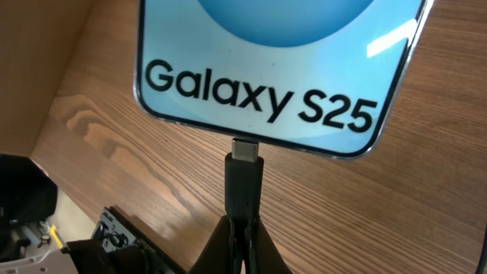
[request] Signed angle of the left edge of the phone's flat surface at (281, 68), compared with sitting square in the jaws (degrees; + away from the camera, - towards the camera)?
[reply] 6
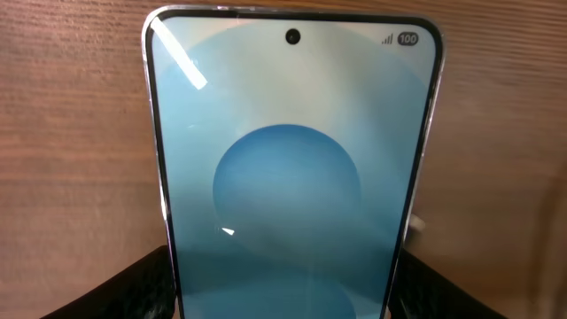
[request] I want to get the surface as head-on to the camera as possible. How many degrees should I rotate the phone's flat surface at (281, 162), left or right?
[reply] Turn it 2 degrees right
